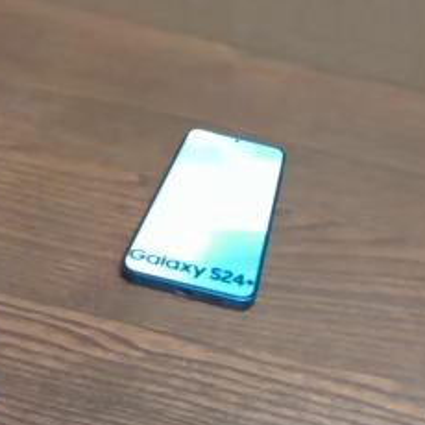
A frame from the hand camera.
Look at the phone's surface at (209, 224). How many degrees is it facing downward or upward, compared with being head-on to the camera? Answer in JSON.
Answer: {"direction": "up", "degrees": 49}
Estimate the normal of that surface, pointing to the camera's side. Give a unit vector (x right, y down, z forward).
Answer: x=0.15, y=-0.76, z=-0.63
